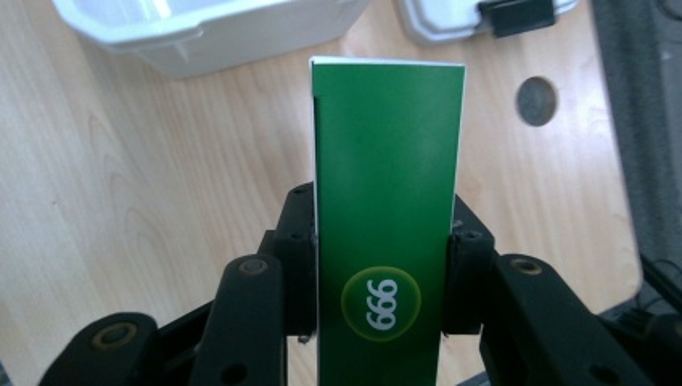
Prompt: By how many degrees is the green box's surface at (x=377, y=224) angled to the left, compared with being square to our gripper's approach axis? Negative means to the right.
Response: -1

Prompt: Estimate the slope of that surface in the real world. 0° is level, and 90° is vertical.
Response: 14°

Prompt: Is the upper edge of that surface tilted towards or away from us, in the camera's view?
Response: towards us

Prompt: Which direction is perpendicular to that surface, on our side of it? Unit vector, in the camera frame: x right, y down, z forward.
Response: (0.02, 0.23, -0.97)

